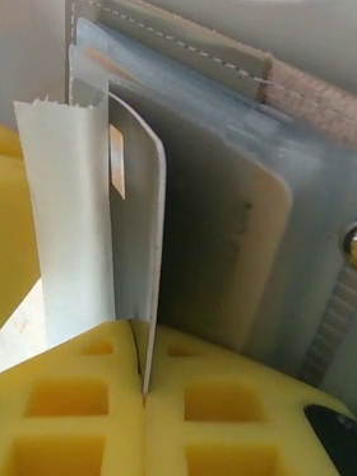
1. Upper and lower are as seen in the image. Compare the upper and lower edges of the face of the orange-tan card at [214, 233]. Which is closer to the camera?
upper
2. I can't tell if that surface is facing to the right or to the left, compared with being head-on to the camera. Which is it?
left
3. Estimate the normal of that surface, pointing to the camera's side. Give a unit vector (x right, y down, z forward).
x=-0.72, y=0.31, z=-0.62
